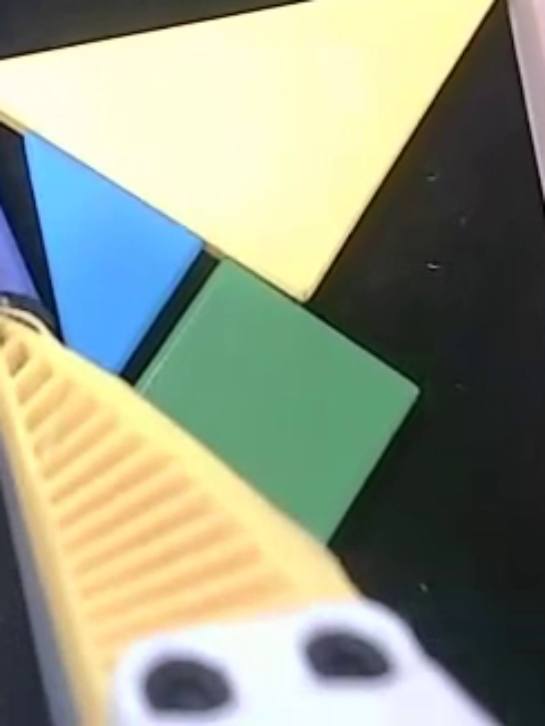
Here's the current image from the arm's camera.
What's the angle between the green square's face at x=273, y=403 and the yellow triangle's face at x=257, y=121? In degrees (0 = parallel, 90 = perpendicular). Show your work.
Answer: Normal (right, down, forward): (0.22, -0.05, -0.97)
Other normal: (0.20, -0.07, -0.98)
Result: 1°
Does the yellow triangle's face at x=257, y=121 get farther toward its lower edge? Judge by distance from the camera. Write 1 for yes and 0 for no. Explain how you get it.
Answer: Normal (right, down, forward): (0.20, -0.07, -0.98)
Result: 0
